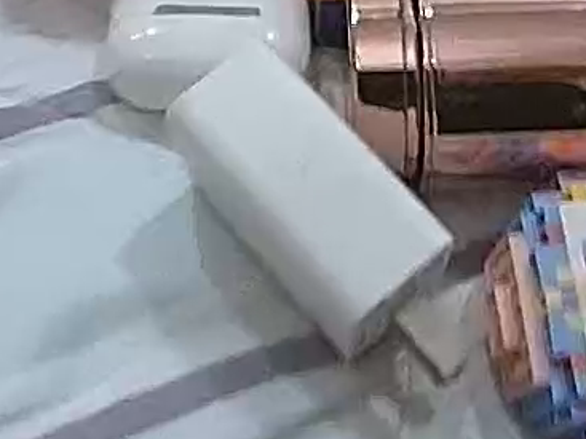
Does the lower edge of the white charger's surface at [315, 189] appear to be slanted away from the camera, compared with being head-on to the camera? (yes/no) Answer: No.
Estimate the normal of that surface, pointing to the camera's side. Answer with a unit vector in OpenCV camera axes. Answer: (-0.04, -0.31, -0.95)
